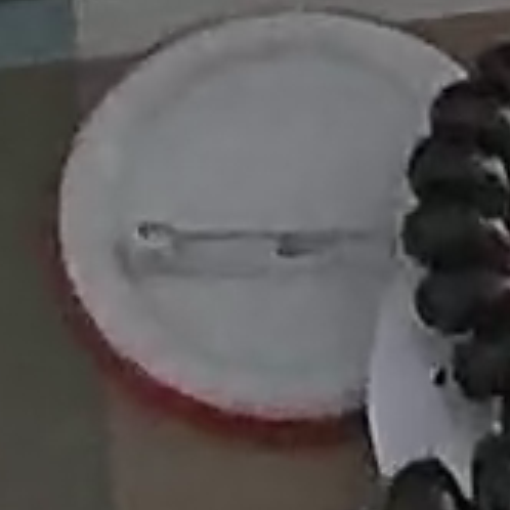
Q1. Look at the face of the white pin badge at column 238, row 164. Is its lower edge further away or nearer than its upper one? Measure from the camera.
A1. Nearer.

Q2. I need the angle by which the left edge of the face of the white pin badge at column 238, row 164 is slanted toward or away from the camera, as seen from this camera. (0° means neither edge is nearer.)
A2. Away from the camera by 2 deg.

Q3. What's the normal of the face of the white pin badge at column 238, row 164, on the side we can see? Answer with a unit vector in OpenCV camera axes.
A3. [-0.02, -0.48, -0.88]

